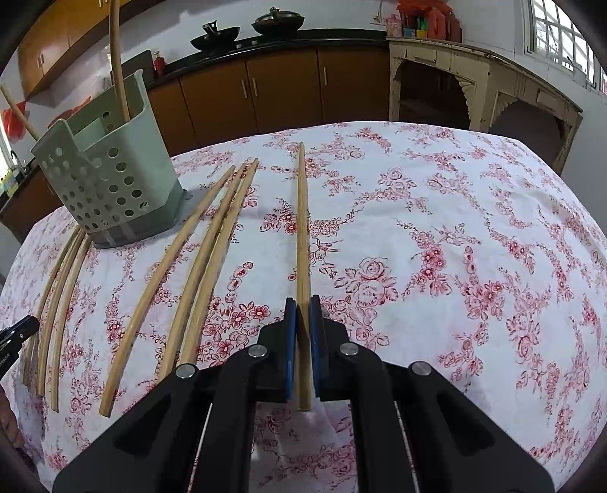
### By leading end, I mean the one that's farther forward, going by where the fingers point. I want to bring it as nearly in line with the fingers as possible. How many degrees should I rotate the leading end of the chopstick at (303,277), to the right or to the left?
Turn it to the right by 1°

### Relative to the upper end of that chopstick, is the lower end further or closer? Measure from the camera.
Closer

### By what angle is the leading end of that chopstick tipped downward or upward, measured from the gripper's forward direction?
Upward by 34°

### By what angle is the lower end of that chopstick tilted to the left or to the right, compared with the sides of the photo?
To the right by 1°

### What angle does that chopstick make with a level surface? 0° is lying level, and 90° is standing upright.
1°

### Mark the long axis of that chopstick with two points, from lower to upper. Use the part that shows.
(304,410) and (301,142)

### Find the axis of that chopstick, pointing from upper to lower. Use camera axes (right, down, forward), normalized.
x=0.01, y=0.76, z=-0.65

